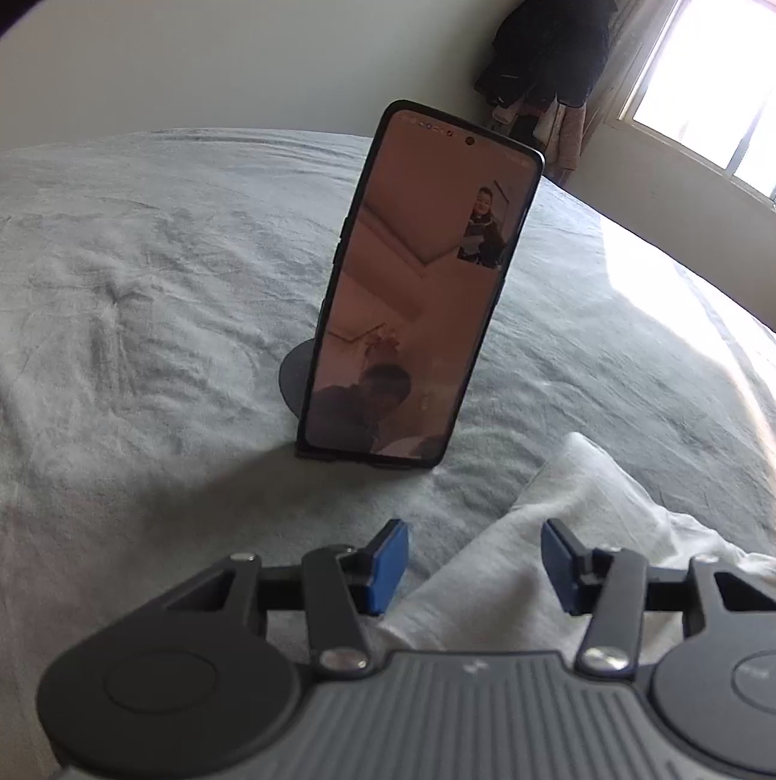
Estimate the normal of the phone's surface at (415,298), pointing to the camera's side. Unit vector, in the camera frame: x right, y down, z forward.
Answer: x=0.19, y=0.38, z=-0.91
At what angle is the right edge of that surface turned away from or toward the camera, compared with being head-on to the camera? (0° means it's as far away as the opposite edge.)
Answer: away from the camera by 14°
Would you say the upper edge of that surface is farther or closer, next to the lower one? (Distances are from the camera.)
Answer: closer
